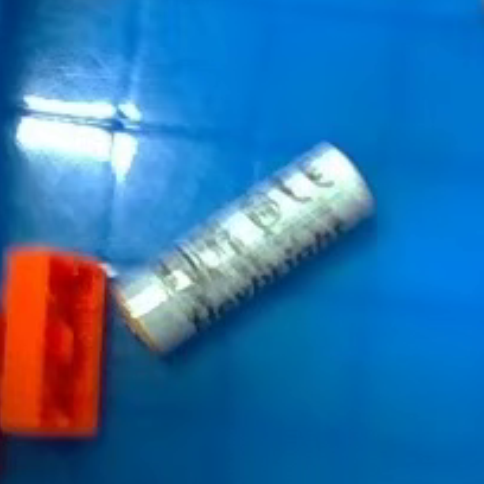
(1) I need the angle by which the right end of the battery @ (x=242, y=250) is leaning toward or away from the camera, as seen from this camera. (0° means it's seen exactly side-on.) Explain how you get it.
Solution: Ends: right (x=357, y=170); left (x=131, y=328)
Axis, left to right (right, down, forward): (0.82, -0.57, 0.07)
Result: away from the camera by 4°
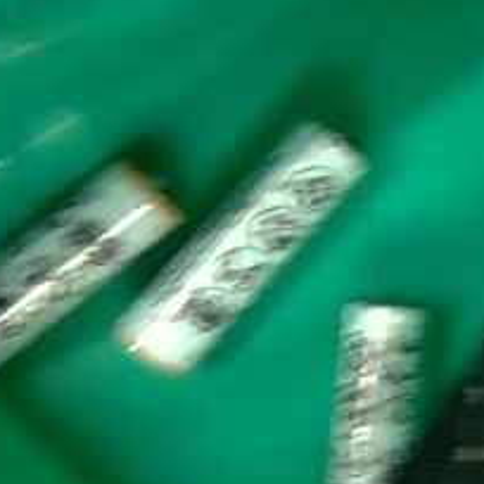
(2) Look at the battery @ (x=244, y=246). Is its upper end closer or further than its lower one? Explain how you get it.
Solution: Ends: upper (x=340, y=136); lower (x=144, y=362)
Axis, lower to upper (right, down, forward): (0.63, -0.76, -0.14)
Result: closer
